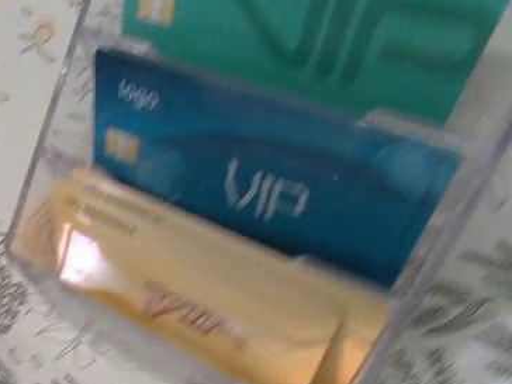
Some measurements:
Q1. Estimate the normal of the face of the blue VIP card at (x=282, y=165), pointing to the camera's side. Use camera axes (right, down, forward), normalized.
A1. (-0.42, 0.40, -0.81)

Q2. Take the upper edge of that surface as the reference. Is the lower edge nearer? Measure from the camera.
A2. Nope

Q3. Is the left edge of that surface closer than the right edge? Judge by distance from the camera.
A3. Nope

